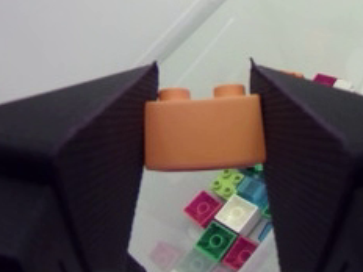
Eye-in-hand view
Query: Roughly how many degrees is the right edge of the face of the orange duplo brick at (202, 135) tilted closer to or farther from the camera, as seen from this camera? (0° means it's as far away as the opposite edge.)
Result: closer by 3 degrees
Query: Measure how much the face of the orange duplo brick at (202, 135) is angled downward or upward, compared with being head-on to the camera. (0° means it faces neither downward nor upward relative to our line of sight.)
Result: down by 6 degrees
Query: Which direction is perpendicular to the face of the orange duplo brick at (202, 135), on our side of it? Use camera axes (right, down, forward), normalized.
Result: (-0.11, 0.10, -0.99)
